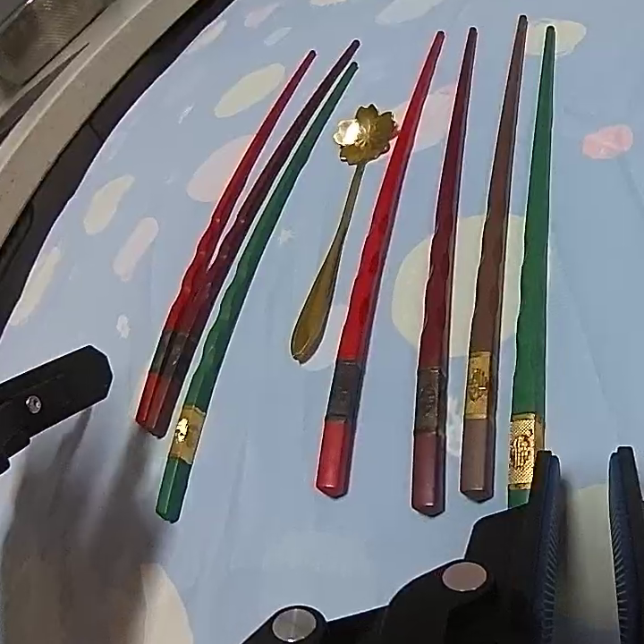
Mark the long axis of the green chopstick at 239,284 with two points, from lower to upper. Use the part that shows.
167,521 and 354,63
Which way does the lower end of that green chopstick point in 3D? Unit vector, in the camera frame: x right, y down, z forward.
(-0.28, 0.85, -0.45)
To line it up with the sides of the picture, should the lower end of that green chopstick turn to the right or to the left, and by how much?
Turn it to the right by 22°
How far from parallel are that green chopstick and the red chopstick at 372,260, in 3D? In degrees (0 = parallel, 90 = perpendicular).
5°
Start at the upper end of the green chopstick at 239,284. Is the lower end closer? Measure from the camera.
Yep
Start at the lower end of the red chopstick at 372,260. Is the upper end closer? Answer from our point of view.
Nope
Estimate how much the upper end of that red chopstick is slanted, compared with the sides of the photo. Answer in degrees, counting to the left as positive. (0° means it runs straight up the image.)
-13
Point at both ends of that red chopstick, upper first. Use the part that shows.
441,31 and 330,496
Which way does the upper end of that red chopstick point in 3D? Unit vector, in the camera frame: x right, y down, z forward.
(0.21, -0.84, 0.50)
